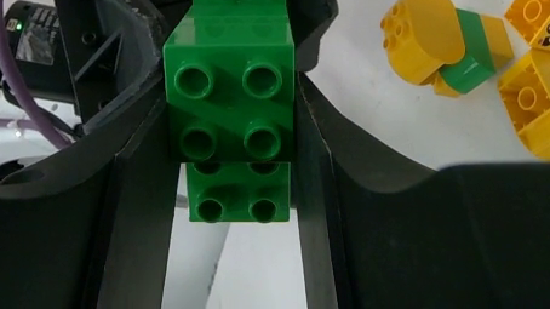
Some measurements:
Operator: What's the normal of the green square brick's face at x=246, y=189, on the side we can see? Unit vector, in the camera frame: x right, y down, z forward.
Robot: x=0.03, y=0.50, z=-0.87
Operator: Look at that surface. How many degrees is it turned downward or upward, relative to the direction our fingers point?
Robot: 36° up.
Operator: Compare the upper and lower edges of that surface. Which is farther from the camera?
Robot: Lower.
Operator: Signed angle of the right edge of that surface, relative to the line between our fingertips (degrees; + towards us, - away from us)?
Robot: 0
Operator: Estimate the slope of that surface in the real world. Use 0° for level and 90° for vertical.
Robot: 81°.
